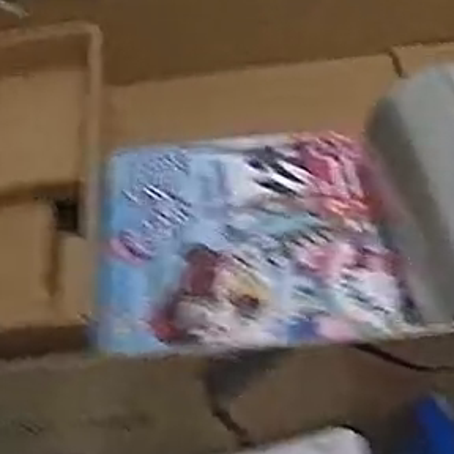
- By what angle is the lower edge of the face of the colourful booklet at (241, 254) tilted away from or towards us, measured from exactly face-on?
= towards us by 51°
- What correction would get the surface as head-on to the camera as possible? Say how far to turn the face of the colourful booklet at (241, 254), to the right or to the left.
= turn it to the right by 6°
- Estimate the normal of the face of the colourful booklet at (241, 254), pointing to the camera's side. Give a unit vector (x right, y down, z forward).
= (-0.07, -0.79, -0.61)
